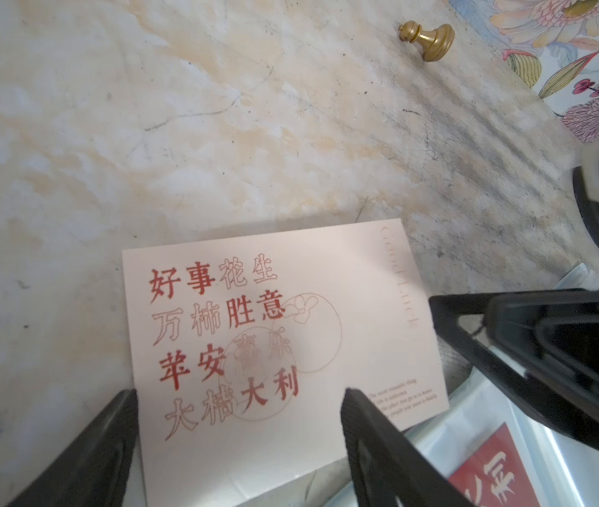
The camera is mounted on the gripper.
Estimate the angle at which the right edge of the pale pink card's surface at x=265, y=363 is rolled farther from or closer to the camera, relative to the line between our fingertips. 20° farther from the camera
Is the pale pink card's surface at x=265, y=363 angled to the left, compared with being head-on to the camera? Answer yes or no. No
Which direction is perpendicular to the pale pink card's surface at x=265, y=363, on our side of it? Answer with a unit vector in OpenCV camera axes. x=0.52, y=-0.19, z=-0.83
